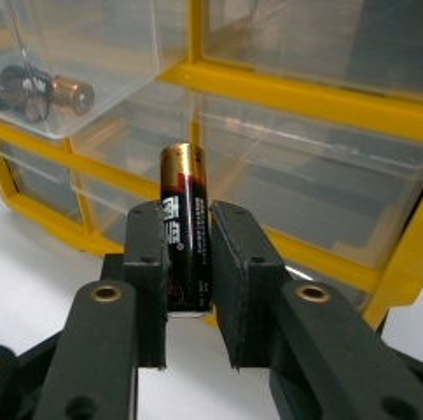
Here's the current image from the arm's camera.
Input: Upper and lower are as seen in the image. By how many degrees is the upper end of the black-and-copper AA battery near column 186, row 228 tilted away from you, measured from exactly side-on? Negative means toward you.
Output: 17
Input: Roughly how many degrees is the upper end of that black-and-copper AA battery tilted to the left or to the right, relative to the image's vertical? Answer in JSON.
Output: {"direction": "left", "degrees": 5}
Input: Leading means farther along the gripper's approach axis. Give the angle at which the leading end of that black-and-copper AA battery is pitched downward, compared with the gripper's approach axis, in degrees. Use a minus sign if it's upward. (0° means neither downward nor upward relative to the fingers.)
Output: -53
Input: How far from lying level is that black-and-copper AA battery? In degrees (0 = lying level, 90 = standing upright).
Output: 29°
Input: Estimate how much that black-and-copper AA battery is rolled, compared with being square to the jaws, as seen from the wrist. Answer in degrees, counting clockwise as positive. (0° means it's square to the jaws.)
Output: -4
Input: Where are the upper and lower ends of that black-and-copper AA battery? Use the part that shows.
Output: column 179, row 144 and column 193, row 315
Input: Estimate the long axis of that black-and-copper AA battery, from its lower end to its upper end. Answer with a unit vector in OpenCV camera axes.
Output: (-0.10, -0.94, 0.32)
